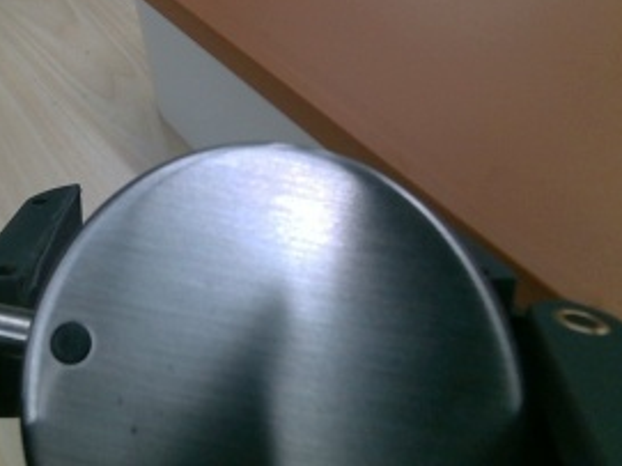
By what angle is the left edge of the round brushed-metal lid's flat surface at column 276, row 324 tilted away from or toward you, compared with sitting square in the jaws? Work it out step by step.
Normal (right, down, forward): x=0.24, y=-0.30, z=-0.92
Line between the fingertips: x=0.96, y=-0.01, z=0.27
Result: away from me by 1°
